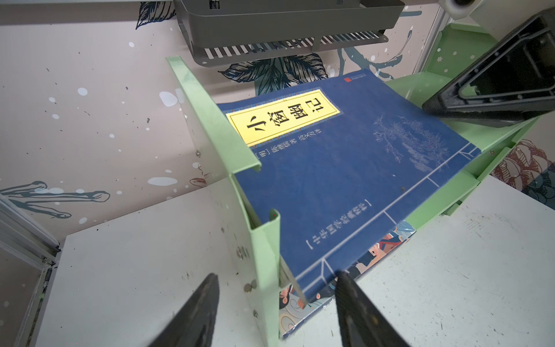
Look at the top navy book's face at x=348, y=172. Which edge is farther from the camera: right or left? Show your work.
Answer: Normal (right, down, forward): [0.11, -0.60, -0.79]
Result: right
